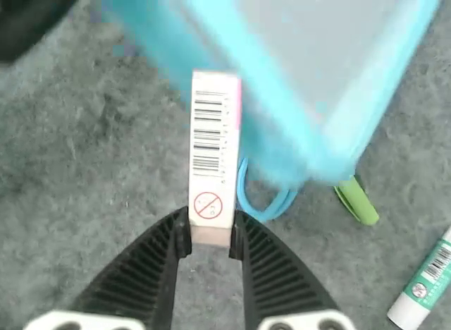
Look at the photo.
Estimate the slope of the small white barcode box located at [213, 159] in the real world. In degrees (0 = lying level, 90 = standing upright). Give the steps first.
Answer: Ends: lower [211, 245]; upper [216, 71]
Axis, upper to lower (right, down, forward): x=-0.04, y=0.98, z=0.20
Up: x=0.08, y=0.13, z=-0.99
Result: 4 degrees
